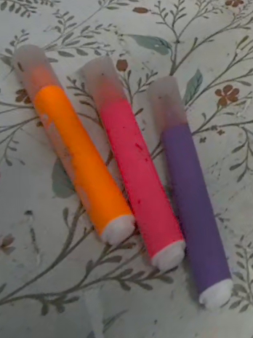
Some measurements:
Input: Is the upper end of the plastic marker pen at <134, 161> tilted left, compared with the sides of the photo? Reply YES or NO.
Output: YES
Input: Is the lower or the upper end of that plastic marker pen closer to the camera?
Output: the lower end
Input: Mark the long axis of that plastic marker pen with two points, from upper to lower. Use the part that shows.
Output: <96, 58> and <173, 267>
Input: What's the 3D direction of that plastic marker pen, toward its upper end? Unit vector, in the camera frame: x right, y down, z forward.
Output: (-0.32, -0.77, 0.56)
